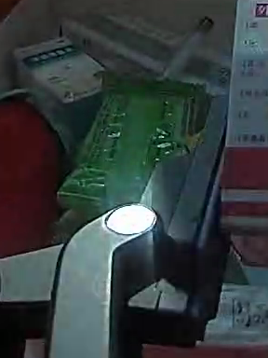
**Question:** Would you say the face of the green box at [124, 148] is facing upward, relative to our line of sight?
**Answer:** yep

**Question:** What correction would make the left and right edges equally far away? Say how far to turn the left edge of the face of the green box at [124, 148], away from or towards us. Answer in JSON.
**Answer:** {"turn": "towards", "degrees": 5}

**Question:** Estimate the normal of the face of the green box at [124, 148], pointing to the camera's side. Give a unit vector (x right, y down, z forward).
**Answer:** [-0.05, -0.78, -0.62]

